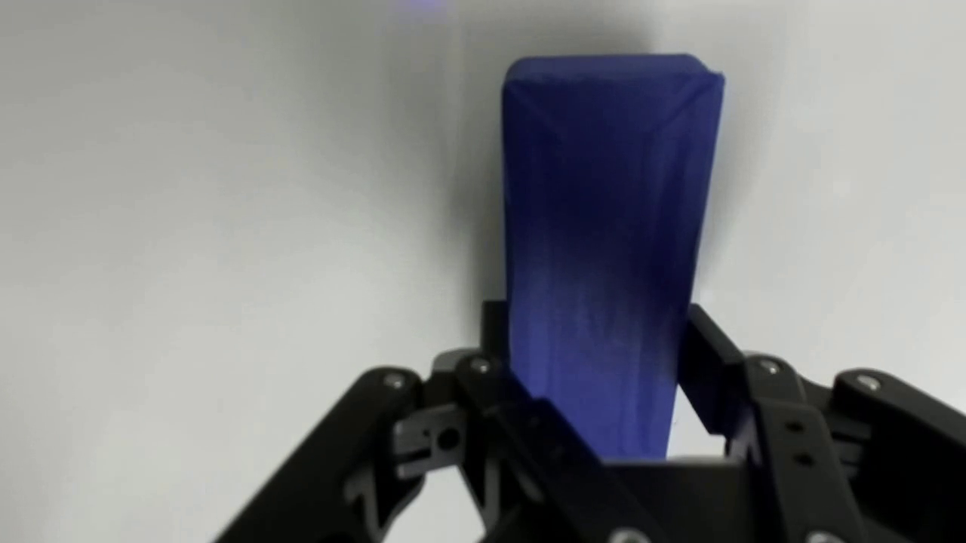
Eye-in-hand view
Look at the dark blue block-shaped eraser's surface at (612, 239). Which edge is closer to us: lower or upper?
Upper

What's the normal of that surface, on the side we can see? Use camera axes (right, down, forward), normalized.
(-0.08, 0.39, -0.92)

